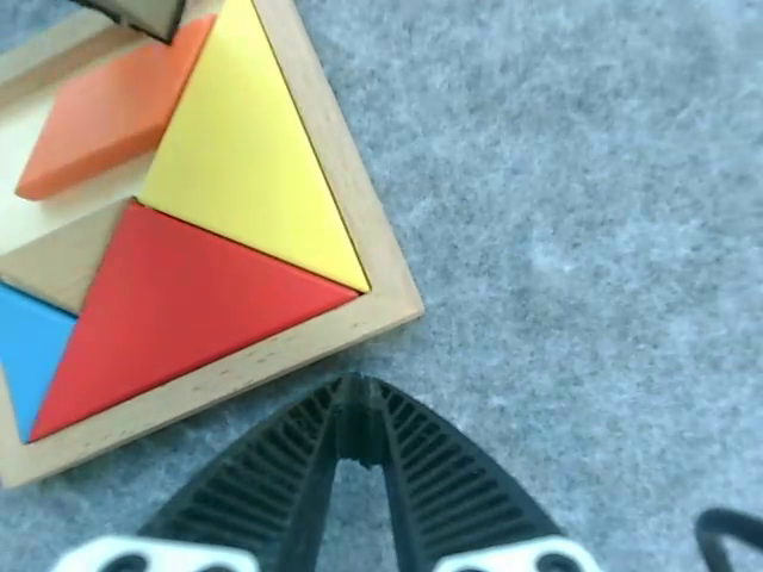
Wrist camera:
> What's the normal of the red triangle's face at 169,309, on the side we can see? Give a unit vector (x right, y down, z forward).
[-0.17, -0.11, -0.98]
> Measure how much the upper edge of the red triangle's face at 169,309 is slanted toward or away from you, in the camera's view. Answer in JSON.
{"direction": "away", "degrees": 5}
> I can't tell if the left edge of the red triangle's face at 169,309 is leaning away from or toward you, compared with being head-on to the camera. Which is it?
Away
